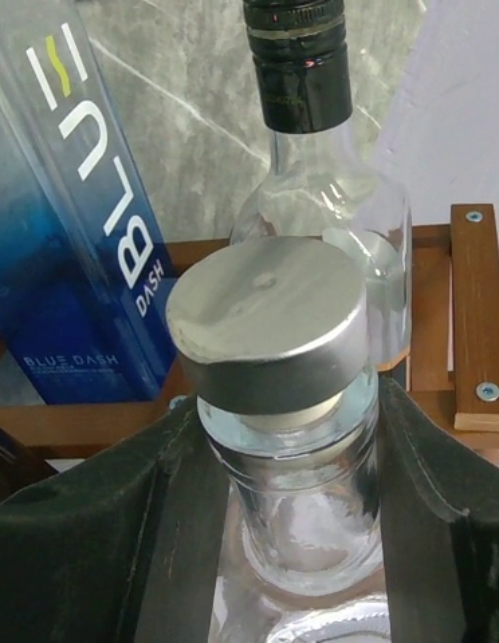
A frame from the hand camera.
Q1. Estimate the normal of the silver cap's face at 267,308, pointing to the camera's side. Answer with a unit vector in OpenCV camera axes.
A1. (-0.17, -0.69, -0.71)

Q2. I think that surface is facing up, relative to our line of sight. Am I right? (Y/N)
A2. Y

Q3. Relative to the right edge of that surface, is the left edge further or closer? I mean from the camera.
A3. Further.

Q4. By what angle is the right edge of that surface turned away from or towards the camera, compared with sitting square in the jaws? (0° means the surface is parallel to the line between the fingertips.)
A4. Towards the camera by 5°.

